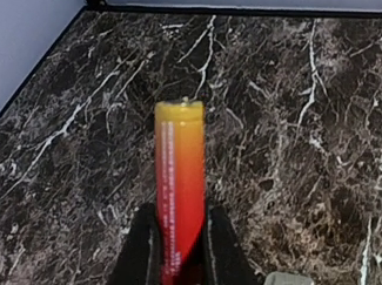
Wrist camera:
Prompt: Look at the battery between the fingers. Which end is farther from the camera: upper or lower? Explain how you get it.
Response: Ends: upper 184,100; lower 177,284
Axis, lower to upper (right, down, forward): [0.03, -0.99, -0.10]
Result: Lower

